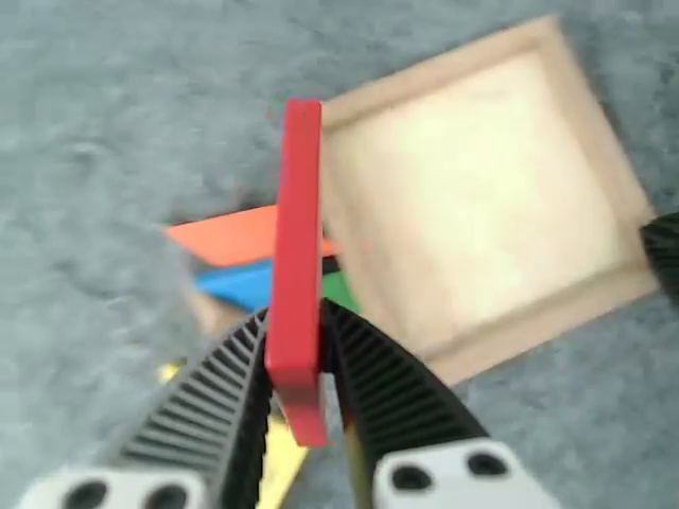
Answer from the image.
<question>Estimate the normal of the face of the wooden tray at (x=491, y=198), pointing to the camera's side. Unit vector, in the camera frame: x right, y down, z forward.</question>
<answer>x=0.01, y=-0.04, z=-1.00</answer>
